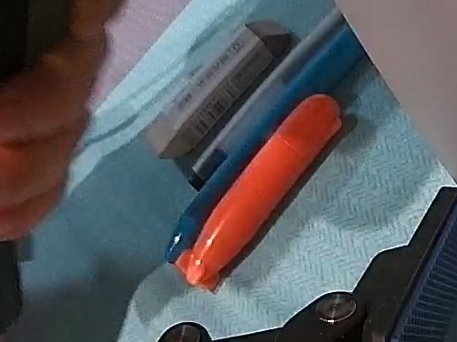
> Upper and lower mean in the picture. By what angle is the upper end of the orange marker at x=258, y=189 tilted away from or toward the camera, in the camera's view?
toward by 1 deg
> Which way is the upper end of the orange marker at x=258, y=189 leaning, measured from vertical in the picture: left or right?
right
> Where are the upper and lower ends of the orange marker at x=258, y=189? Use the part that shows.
x=332, y=98 and x=190, y=284
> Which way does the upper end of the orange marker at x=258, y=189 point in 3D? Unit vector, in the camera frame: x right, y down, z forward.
(0.65, -0.76, -0.02)
